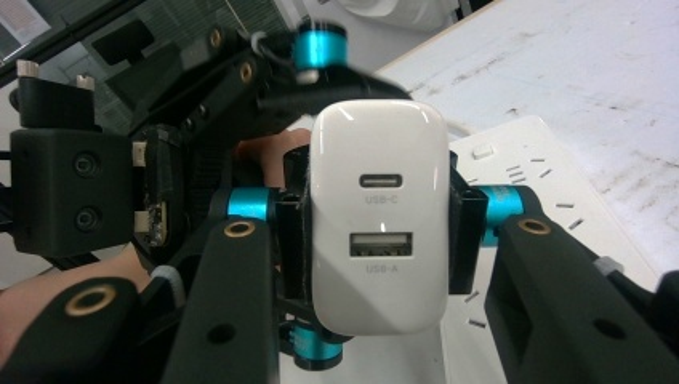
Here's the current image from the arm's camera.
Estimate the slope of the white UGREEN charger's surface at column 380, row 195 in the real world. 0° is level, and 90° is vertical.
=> 61°
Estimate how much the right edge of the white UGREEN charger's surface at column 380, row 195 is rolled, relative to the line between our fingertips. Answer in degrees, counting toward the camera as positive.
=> 1
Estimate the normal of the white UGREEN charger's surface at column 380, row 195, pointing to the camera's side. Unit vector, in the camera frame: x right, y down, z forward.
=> [-0.01, 0.03, -1.00]
